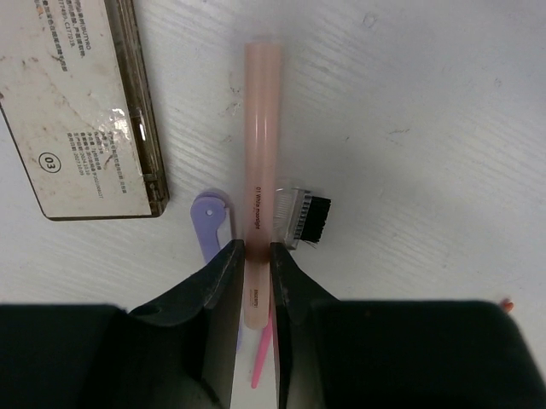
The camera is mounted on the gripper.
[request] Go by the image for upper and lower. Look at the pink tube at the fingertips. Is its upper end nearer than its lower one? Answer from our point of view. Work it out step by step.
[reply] Ends: upper (x=264, y=42); lower (x=254, y=328)
Axis, lower to upper (right, down, forward): x=0.05, y=-0.91, z=-0.40
Result: Yep.
